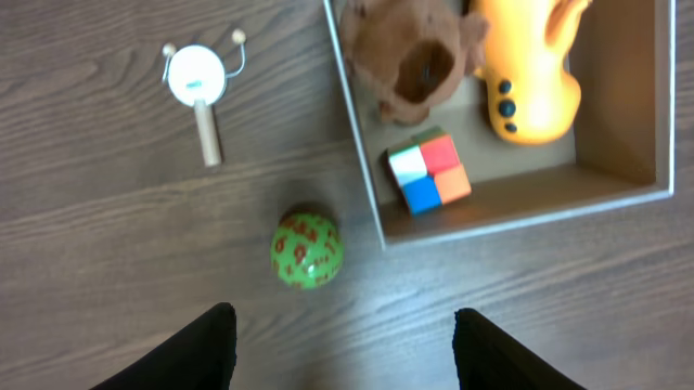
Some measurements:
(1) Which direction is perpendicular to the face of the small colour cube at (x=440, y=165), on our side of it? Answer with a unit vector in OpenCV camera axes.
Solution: x=-0.03, y=0.23, z=-0.97
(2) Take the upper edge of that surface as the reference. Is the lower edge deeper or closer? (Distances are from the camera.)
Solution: deeper
